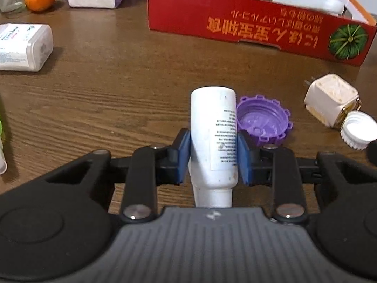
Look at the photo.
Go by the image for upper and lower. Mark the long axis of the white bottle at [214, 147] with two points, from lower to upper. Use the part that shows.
[215, 207] and [213, 86]
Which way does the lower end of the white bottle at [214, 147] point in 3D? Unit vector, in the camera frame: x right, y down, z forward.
x=0.00, y=1.00, z=-0.04
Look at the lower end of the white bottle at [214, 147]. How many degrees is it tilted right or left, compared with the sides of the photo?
1° right
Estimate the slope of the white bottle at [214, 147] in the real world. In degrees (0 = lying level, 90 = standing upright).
36°
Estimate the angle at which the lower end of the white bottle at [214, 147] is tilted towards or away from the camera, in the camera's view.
1° towards
